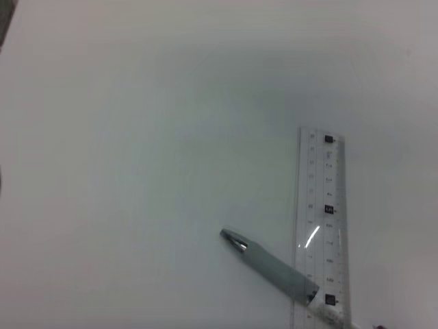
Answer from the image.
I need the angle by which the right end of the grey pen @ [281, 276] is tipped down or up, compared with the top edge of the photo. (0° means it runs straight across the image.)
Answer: down by 38 degrees
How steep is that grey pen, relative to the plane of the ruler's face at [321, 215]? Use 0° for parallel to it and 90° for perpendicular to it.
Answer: 2 degrees
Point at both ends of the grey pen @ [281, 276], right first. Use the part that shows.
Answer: [347, 327] and [221, 229]
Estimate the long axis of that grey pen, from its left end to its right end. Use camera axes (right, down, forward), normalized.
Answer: x=0.79, y=0.58, z=-0.20
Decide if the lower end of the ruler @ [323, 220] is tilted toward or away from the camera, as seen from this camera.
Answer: toward
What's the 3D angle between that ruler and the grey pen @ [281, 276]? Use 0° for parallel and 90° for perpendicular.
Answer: 57 degrees
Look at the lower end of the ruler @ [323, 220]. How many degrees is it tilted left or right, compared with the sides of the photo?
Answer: right by 3 degrees
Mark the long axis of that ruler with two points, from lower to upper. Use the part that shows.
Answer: [328, 322] and [319, 126]
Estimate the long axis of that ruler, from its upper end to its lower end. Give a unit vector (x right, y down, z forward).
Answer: x=-0.08, y=0.87, z=-0.48
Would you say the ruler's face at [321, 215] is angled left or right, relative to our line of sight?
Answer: right
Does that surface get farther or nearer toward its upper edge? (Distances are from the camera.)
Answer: farther
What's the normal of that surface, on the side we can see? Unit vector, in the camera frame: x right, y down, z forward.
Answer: x=0.09, y=-0.47, z=-0.88
